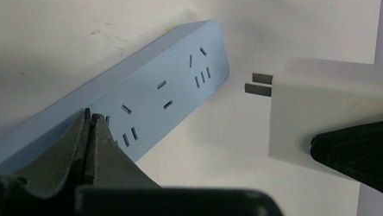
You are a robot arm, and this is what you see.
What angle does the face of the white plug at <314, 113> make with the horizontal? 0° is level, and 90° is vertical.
80 deg.
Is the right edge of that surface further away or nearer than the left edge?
Nearer.
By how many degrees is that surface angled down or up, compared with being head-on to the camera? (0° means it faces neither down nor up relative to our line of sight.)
31 deg down.
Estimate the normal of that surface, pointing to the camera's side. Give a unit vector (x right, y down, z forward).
[-0.42, 0.50, -0.76]
